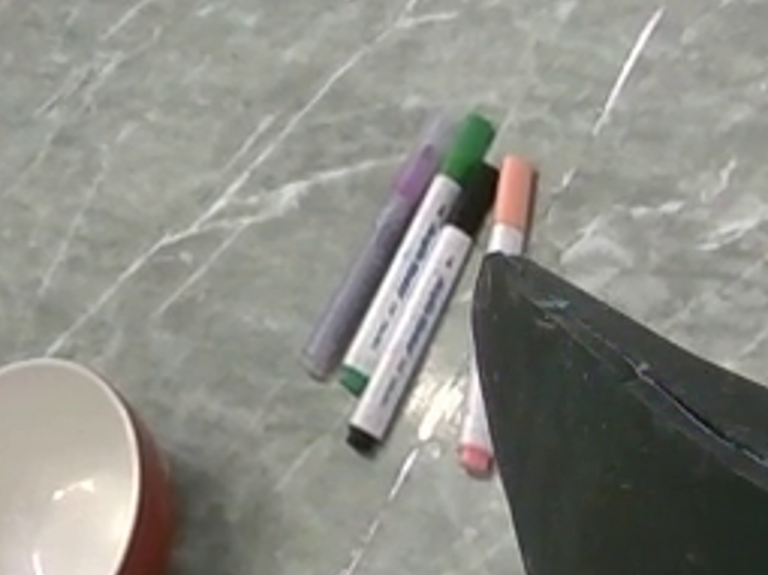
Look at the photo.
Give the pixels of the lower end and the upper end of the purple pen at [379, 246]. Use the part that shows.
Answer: [311, 375] and [447, 116]
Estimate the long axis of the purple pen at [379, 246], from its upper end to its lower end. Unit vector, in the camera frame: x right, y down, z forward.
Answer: [-0.45, 0.87, -0.21]
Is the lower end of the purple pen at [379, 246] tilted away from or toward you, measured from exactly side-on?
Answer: Toward
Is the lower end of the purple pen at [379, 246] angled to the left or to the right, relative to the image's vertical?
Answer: Left
